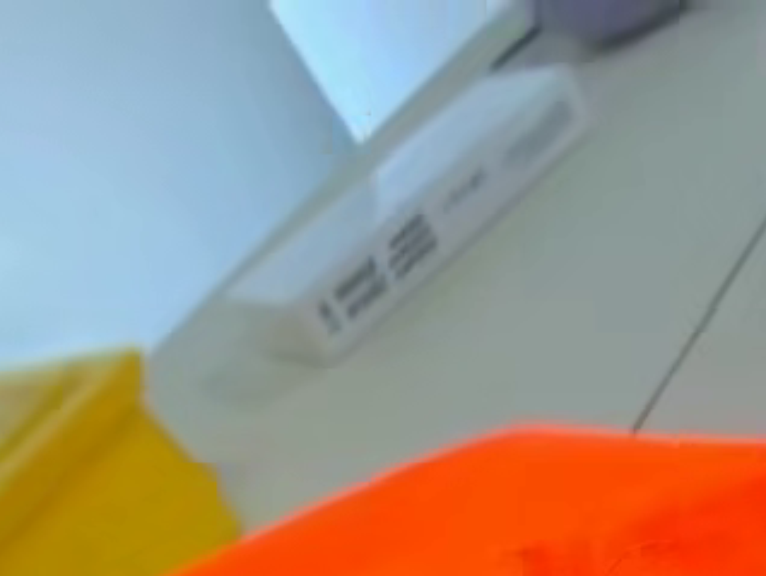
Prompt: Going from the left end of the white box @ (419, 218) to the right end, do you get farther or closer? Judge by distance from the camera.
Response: farther

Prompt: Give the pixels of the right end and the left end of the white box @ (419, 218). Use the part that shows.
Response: (570, 73) and (277, 355)

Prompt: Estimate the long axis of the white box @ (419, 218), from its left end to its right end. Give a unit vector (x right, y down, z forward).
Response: (0.65, -0.62, 0.44)

